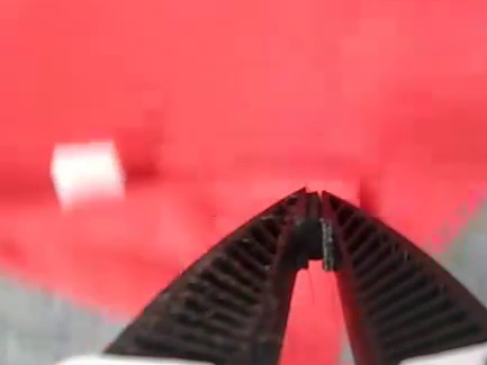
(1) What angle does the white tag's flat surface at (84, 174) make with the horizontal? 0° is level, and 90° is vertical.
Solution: 2 degrees
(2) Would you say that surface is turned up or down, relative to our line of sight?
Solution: down
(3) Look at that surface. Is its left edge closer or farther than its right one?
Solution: farther
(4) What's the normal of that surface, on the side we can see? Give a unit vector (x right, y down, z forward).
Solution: x=-0.11, y=0.41, z=-0.90
